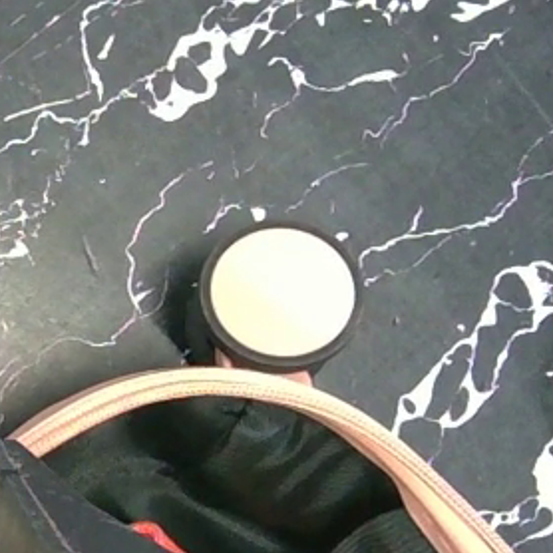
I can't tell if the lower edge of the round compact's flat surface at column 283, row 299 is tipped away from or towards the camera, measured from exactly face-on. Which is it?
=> Towards the camera.
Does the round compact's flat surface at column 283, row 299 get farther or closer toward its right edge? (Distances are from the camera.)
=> Farther.
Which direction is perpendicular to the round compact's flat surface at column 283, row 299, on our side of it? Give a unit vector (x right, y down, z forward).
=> [0.18, -0.30, -0.94]
